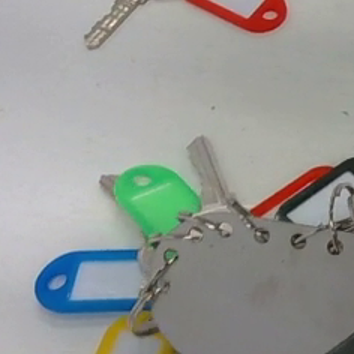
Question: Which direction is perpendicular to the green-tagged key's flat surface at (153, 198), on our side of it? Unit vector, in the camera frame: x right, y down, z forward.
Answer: x=-0.18, y=-0.52, z=-0.84

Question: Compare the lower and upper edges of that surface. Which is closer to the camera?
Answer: lower

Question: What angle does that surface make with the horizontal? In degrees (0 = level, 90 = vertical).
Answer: 8°

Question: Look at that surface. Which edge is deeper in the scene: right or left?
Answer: left

